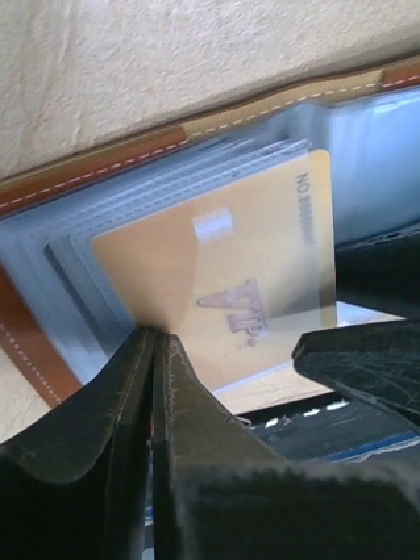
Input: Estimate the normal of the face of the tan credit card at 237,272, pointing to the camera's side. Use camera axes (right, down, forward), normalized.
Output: (0.31, 0.73, -0.61)
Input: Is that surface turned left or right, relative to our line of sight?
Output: Right
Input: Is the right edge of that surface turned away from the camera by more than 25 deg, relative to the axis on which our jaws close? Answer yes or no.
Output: No
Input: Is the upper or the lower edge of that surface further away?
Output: Lower
